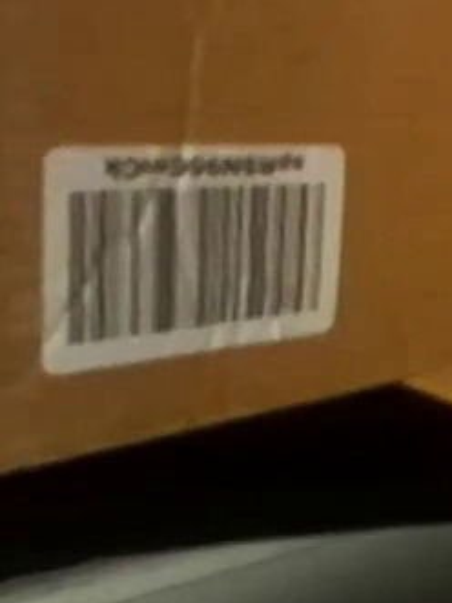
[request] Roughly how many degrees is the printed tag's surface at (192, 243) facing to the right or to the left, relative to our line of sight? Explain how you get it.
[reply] Normal (right, down, forward): [0.66, 0.24, -0.71]
Result: 42 degrees to the right
